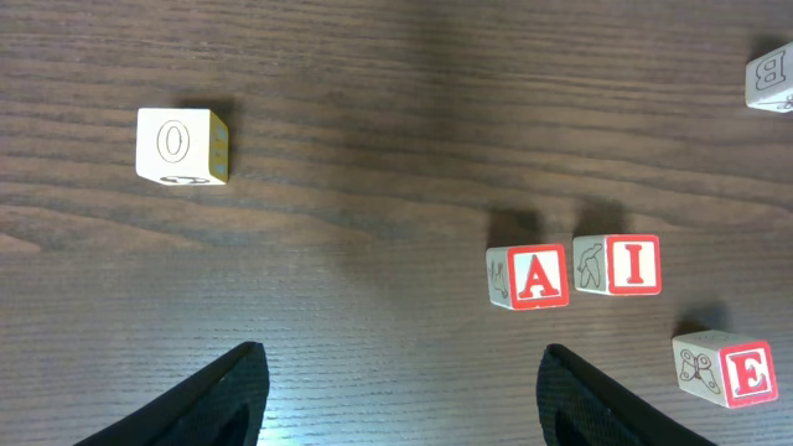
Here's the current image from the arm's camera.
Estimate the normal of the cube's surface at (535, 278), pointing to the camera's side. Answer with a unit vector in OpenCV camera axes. (0.11, -0.08, -0.99)
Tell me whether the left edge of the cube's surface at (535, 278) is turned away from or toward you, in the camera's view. toward me
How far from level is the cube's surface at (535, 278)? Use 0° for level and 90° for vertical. 1°
